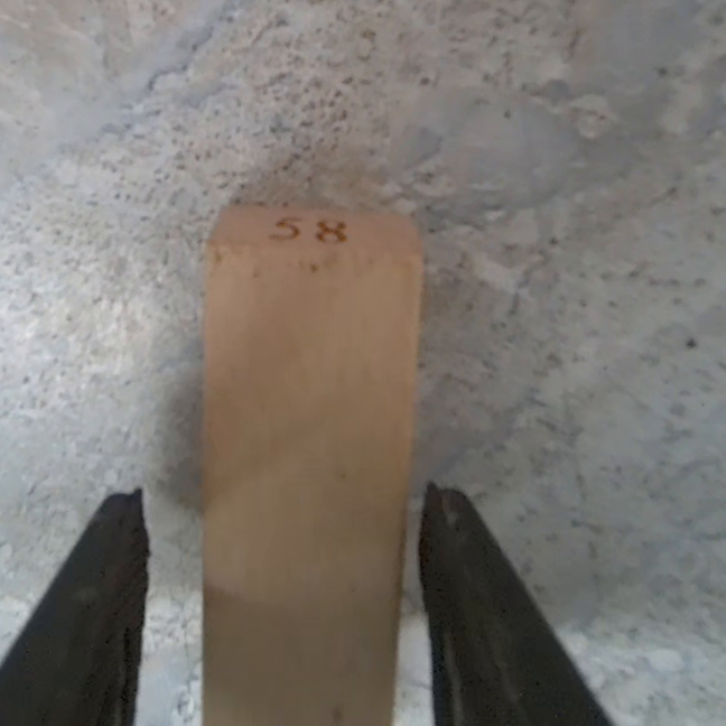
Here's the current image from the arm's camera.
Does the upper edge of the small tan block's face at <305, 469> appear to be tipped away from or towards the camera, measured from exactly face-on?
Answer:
Towards
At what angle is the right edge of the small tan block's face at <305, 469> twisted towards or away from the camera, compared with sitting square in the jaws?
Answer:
Towards by 4 degrees
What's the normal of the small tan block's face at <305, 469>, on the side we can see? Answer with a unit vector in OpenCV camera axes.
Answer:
(0.04, 0.43, -0.90)
